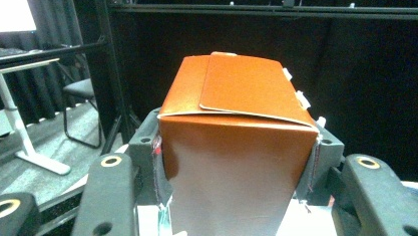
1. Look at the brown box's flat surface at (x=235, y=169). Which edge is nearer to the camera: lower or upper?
upper
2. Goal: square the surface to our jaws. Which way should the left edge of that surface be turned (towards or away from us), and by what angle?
turn it towards us by 2°
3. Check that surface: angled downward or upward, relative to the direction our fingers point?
down
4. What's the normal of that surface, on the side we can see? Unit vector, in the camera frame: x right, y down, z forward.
x=-0.02, y=0.49, z=-0.87
